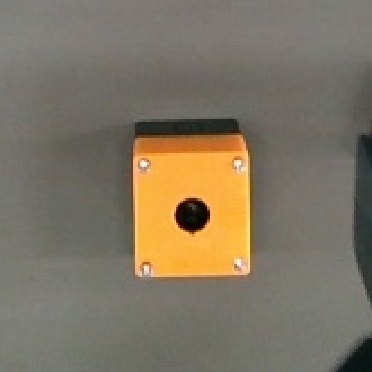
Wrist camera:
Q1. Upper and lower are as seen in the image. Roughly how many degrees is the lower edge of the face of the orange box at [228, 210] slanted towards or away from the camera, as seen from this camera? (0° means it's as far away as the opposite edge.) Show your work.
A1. Normal (right, down, forward): (0.04, 0.37, -0.93)
Result: Away by 23 degrees

